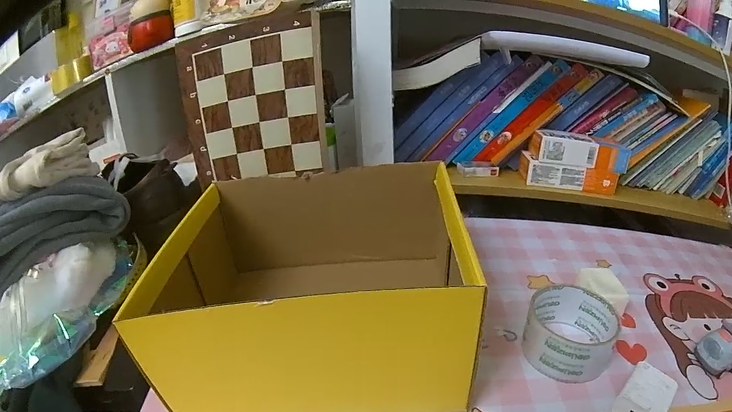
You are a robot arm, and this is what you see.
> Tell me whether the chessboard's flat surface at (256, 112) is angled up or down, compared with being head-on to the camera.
down
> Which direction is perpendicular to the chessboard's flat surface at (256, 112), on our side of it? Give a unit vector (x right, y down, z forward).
(-0.04, 0.41, -0.91)
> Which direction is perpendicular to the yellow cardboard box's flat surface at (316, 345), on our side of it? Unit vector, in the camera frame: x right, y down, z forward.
(-0.03, 0.42, -0.91)
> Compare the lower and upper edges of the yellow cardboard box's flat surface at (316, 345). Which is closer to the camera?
upper
